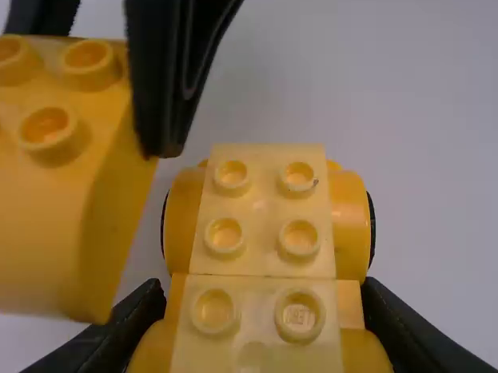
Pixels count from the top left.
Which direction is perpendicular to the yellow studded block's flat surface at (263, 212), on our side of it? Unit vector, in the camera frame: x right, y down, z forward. x=-0.06, y=-0.50, z=-0.87
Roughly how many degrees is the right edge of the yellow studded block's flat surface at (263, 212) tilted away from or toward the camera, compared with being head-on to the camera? Toward by 2°
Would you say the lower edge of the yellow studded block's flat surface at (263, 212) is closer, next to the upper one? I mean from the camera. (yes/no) Yes
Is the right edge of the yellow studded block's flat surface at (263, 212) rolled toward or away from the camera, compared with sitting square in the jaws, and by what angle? Toward by 2°
